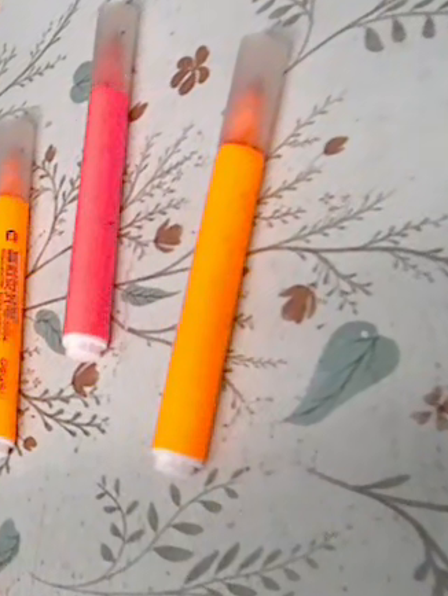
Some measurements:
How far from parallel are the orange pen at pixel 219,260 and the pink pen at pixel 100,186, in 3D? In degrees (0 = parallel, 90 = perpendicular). 9°
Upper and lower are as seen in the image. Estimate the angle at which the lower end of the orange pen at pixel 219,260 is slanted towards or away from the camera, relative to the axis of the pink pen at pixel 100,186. away by 4°
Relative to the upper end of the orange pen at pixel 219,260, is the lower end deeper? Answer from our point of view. no
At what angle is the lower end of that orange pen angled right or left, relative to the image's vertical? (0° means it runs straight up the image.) left by 12°
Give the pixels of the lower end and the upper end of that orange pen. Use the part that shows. 174,475 and 267,32
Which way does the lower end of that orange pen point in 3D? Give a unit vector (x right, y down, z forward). x=-0.19, y=0.93, z=-0.31
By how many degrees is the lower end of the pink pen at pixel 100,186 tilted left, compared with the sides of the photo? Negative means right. 6
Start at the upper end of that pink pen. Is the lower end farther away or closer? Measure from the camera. closer
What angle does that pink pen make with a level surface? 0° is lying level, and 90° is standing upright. 0°
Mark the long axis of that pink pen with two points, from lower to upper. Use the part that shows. 82,360 and 120,2
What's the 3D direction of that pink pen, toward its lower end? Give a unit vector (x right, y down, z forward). x=-0.05, y=0.92, z=-0.38
